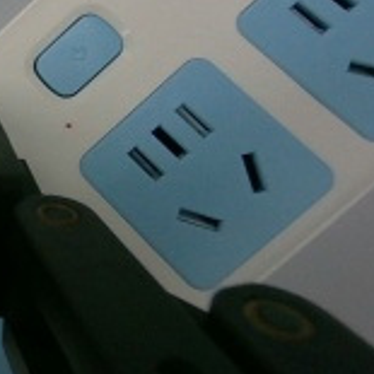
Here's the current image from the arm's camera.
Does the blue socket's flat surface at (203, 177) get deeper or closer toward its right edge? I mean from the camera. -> Deeper.
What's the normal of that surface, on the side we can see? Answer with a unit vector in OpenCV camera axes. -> (0.27, 0.04, -0.96)
